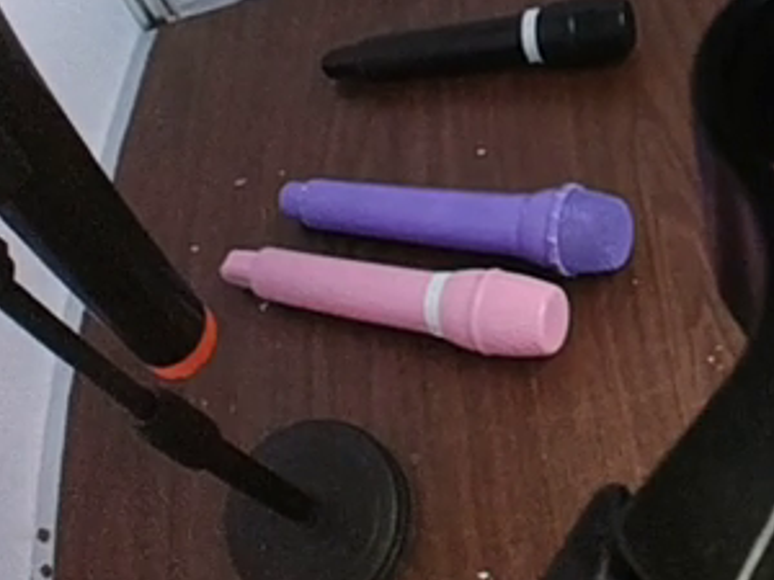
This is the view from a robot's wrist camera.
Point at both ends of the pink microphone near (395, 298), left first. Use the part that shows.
(223, 263) and (568, 325)

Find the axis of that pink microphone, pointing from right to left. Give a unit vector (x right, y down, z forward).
[-0.79, -0.12, 0.60]

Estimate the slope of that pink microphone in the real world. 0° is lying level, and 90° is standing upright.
4°

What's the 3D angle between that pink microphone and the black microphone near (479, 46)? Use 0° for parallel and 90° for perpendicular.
10°

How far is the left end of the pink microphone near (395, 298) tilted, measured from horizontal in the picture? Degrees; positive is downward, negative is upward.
-10

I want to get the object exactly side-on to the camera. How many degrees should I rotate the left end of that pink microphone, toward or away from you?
turn it toward me by 38°

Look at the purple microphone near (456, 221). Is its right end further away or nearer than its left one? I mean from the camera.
nearer

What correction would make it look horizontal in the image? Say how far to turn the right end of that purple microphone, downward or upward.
turn it upward by 6°

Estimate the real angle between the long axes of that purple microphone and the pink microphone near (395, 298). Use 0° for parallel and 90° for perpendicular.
1°

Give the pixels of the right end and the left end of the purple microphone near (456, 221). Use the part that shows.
(633, 239) and (279, 199)

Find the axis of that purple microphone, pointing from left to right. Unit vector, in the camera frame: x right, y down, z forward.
[0.78, 0.12, -0.62]

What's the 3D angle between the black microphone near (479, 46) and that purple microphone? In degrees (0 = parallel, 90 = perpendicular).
11°

